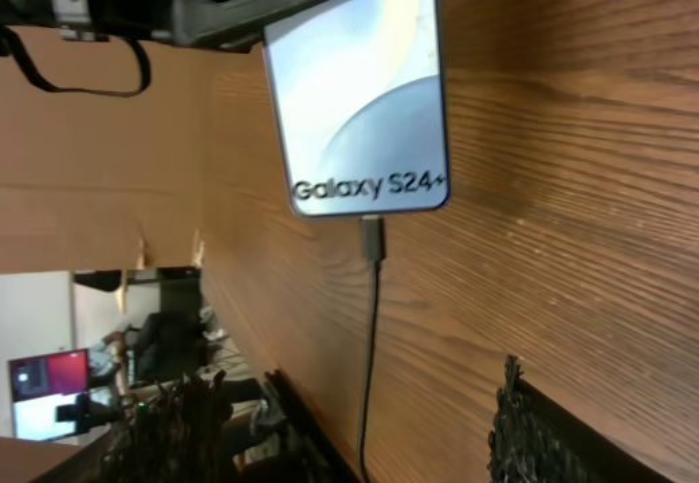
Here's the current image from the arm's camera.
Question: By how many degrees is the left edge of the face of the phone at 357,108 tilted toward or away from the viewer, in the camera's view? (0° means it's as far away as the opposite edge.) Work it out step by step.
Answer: Normal (right, down, forward): x=-0.30, y=0.31, z=-0.90
Result: 16 deg away

